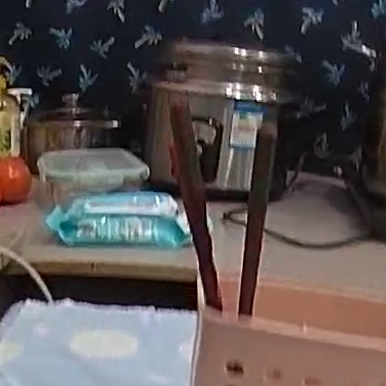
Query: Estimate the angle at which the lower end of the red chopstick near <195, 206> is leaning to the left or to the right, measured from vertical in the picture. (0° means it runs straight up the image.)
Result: 11° right
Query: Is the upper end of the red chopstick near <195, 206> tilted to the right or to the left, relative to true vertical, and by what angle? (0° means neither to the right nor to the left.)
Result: 15° left
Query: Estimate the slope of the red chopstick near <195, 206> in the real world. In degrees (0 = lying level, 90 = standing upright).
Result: 74°
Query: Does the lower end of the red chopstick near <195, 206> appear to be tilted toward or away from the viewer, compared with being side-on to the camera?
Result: away
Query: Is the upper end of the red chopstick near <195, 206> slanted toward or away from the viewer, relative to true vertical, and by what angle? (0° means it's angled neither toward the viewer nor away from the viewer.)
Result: 3° toward
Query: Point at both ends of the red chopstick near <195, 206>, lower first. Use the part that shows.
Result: <215, 311> and <175, 102>
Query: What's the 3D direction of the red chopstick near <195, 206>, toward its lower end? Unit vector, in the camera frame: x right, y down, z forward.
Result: x=0.18, y=0.94, z=0.28
